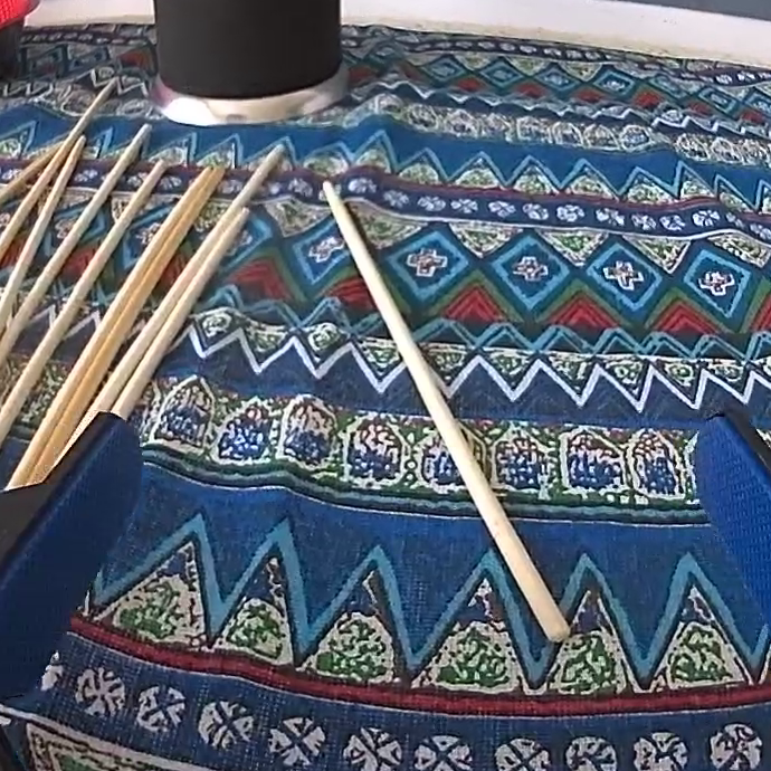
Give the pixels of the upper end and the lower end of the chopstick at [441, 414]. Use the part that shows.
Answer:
[326, 181] and [561, 641]
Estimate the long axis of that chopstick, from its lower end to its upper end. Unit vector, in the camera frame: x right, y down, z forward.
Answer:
x=-0.31, y=-0.70, z=0.64
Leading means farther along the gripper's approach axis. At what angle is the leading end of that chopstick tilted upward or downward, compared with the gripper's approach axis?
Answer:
20 degrees up
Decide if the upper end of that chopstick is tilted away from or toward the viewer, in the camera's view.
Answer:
away
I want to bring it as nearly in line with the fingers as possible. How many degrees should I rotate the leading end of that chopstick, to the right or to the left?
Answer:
turn it 21 degrees right
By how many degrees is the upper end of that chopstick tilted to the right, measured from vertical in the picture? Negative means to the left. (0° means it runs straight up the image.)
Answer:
-27
